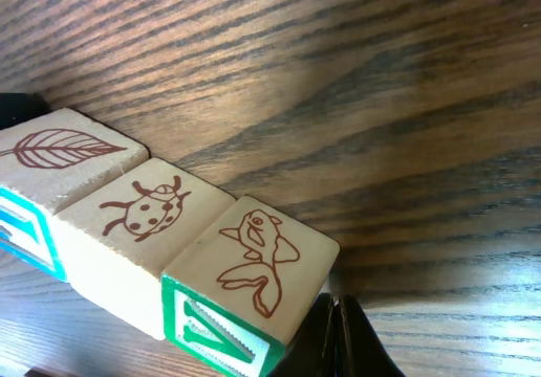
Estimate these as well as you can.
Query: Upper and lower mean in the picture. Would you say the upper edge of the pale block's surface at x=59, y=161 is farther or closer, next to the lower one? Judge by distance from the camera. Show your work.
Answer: Normal (right, down, forward): (0.07, -0.70, -0.71)
Result: Farther
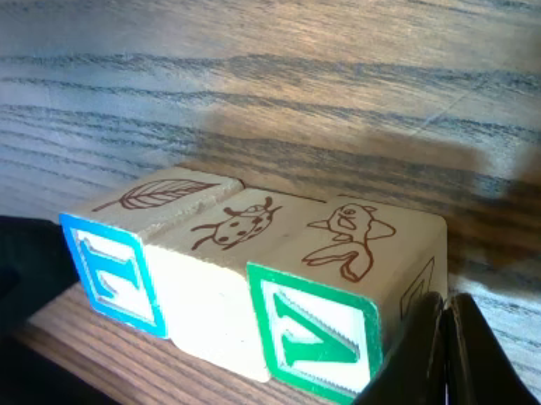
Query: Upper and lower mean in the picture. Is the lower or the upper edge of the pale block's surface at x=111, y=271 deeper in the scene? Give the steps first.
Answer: Normal (right, down, forward): (-0.66, 0.40, -0.64)
Result: The lower edge
